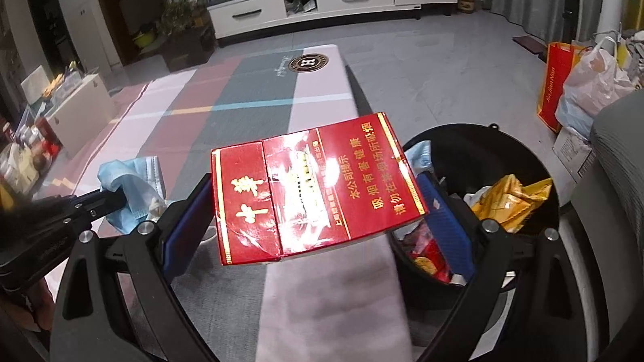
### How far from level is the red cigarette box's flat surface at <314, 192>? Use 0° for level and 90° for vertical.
17 degrees.

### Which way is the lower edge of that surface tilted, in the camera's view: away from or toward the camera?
Toward the camera.

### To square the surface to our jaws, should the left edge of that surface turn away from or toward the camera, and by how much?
Turn it 1 degree toward the camera.

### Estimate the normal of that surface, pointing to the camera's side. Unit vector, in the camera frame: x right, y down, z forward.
x=-0.02, y=-0.35, z=-0.94

